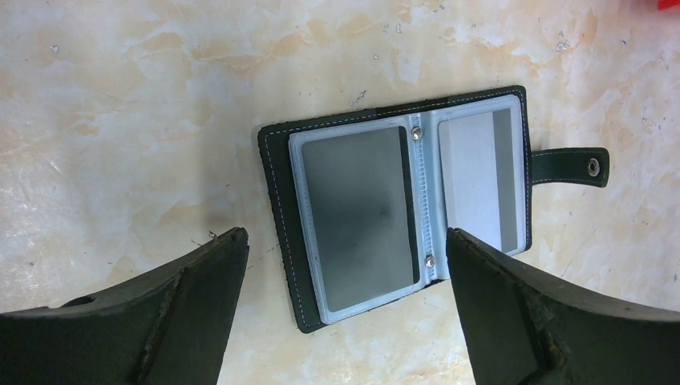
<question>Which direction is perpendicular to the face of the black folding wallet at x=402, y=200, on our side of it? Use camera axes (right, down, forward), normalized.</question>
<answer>x=0.35, y=0.16, z=-0.92</answer>
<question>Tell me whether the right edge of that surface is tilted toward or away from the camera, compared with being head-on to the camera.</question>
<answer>Away</answer>
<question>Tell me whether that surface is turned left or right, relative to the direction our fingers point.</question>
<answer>Right</answer>
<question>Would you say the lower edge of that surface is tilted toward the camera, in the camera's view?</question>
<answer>No</answer>
